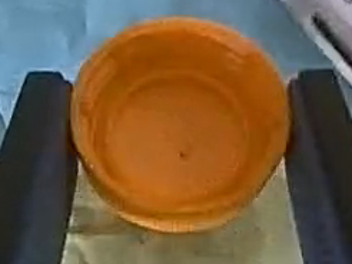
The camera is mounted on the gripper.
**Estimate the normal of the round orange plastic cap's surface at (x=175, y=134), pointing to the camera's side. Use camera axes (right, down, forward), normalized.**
x=0.03, y=-0.13, z=-0.99

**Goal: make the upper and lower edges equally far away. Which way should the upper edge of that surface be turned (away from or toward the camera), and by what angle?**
Turn it 7 degrees toward the camera.

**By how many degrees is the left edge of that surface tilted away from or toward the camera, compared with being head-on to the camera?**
2 degrees toward.

